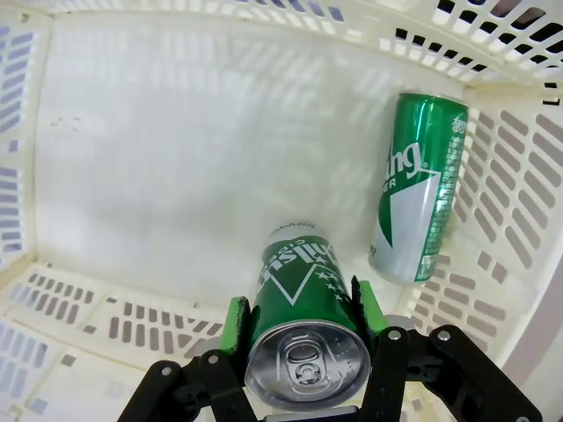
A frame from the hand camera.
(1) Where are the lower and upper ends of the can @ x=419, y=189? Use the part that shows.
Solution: x=399, y=283 and x=431, y=94
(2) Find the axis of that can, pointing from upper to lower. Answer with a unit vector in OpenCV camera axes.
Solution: x=-0.09, y=0.97, z=0.24
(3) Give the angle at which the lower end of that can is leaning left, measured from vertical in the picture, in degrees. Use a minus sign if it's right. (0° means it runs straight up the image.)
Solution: 10
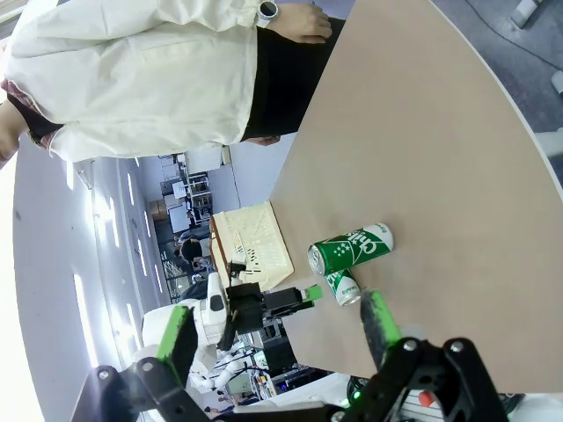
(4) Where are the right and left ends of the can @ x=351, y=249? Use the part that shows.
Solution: x=392, y=234 and x=309, y=263
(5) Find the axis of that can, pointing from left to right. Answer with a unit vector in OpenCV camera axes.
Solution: x=0.91, y=-0.23, z=0.35
